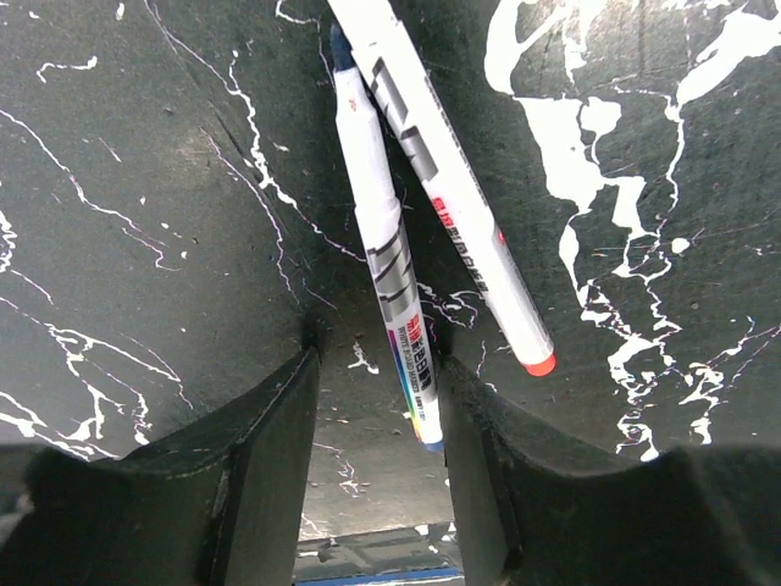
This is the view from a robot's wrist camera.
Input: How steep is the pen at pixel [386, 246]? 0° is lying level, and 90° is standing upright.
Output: 5°
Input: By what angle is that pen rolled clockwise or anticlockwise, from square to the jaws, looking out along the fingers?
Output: Anticlockwise by 12°
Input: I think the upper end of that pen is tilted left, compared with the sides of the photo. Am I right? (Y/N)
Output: Y
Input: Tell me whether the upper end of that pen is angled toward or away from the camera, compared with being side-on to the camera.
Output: Toward the camera
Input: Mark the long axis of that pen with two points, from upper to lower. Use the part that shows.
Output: [331, 25] and [435, 450]
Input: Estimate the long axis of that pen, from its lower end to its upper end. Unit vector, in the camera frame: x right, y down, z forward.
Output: (-0.20, -0.77, -0.61)
